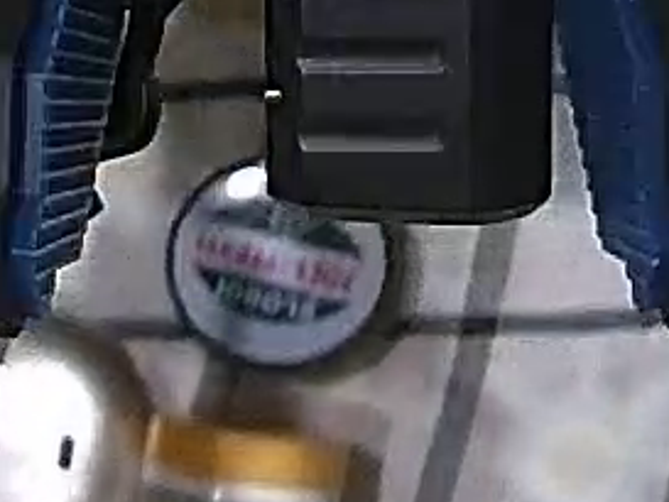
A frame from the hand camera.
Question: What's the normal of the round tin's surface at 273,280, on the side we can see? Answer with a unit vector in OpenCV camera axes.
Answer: [-0.15, -0.06, -0.99]

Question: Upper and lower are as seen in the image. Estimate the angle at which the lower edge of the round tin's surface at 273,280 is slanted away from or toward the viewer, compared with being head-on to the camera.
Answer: toward by 2 deg

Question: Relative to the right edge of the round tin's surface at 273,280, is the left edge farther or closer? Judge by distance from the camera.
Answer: farther

